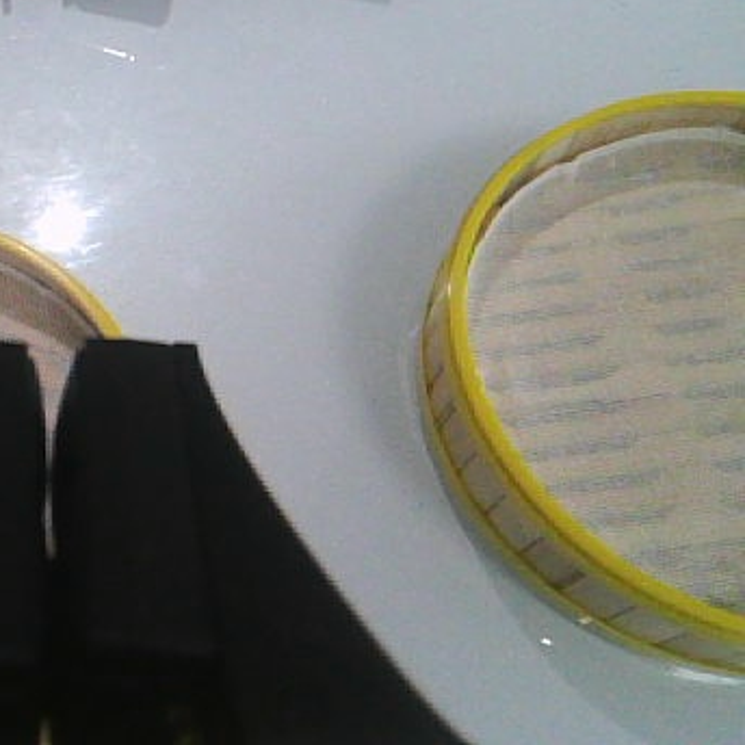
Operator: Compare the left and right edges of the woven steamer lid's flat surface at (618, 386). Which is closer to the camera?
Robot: left
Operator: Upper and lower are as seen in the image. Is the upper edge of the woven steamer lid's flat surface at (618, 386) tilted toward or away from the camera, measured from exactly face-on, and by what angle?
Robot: 21 degrees away
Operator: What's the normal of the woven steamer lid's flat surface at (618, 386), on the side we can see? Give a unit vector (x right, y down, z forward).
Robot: x=0.14, y=-0.34, z=-0.93
